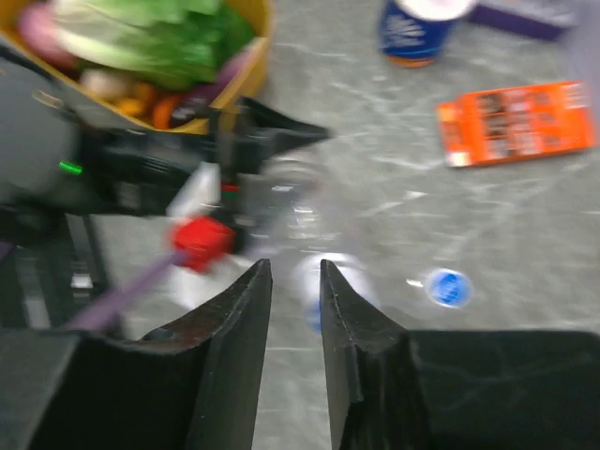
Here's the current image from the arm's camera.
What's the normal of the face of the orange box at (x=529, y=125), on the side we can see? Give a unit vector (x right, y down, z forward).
[0.02, -0.13, -0.99]

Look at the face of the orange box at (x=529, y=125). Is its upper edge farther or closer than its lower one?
Farther.

